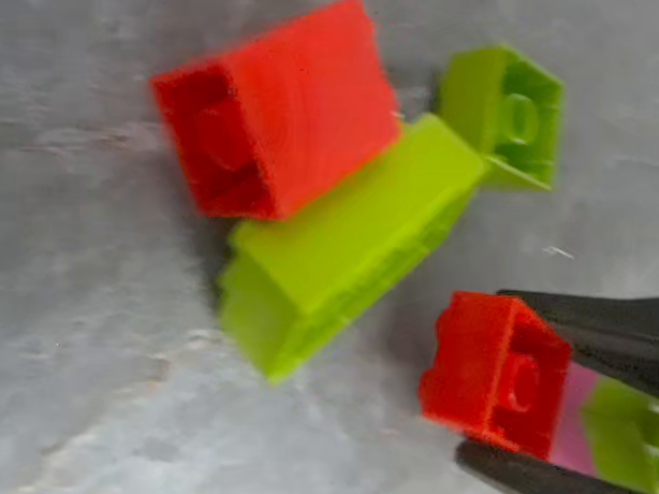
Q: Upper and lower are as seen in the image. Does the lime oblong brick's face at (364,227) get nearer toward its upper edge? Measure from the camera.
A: Nope
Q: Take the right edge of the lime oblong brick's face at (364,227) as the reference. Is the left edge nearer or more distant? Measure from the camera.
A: Nearer
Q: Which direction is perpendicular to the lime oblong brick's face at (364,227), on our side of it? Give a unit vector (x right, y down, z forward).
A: (0.30, -0.51, -0.81)
